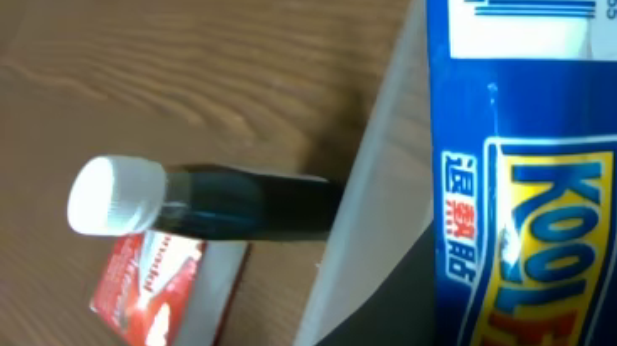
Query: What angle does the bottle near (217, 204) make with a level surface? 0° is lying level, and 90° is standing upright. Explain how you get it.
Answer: Ends: right (337, 215); left (70, 192)
Axis, left to right (right, down, forward): [0.84, 0.16, 0.51]
Up: [-0.77, -0.14, -0.63]
Result: 82 degrees
